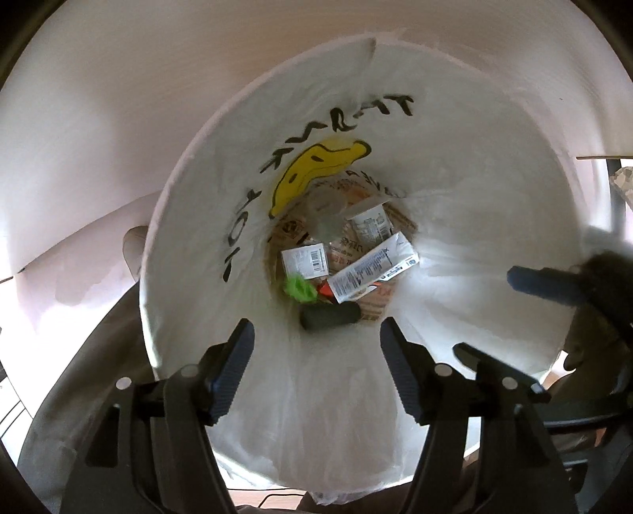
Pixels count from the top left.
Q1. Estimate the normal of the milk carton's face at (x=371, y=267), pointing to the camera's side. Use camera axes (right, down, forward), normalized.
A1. x=-0.16, y=0.01, z=-0.99

